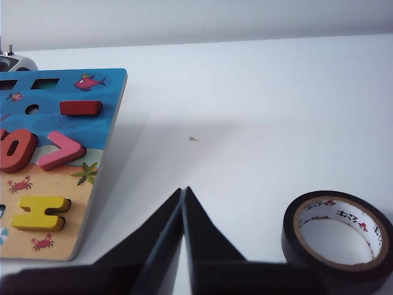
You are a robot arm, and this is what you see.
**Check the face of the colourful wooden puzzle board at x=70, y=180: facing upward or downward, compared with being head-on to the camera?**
up

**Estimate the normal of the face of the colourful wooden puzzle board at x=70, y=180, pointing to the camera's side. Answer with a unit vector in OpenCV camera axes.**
(-0.06, -0.53, -0.84)

